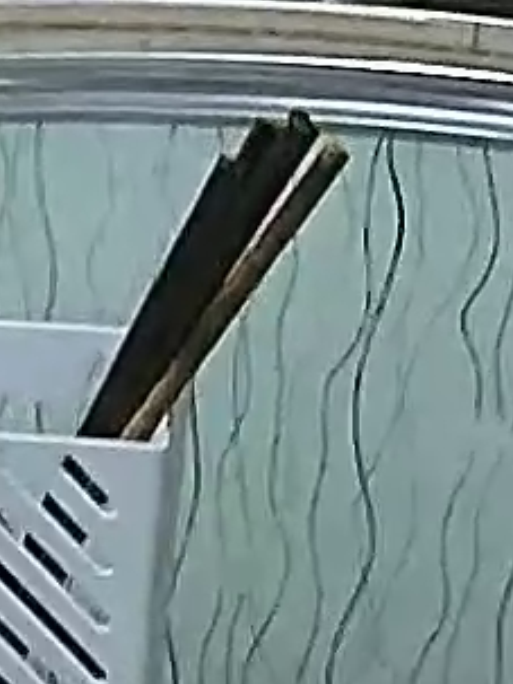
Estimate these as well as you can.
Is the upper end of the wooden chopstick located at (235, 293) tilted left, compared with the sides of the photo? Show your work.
Ends: upper (338, 143); lower (134, 445)
Result: No

